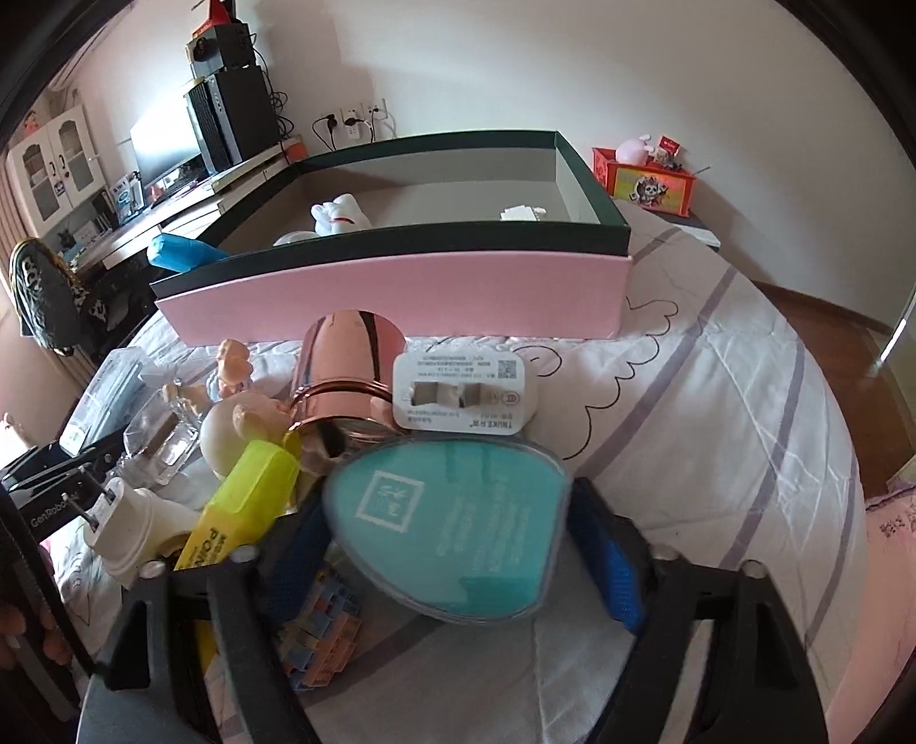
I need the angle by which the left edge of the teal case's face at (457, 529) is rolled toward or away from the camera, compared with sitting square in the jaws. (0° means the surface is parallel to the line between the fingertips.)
6° away.
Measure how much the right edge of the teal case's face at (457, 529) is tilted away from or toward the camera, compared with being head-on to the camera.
5° toward.
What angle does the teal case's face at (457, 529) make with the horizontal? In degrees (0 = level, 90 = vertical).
2°.
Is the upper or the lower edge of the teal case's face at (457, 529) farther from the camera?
Upper.
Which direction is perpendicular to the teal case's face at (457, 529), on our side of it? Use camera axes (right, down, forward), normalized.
x=-0.08, y=-0.65, z=-0.75
